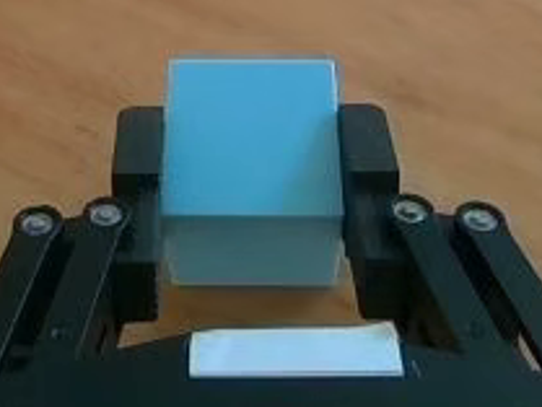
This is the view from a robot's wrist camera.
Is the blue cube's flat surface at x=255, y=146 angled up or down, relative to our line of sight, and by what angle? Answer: 30° up
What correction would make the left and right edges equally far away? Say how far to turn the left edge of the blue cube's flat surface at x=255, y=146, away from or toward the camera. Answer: turn it 2° toward the camera
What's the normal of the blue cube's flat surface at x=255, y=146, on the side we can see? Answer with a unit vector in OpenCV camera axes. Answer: x=-0.01, y=-0.45, z=-0.89
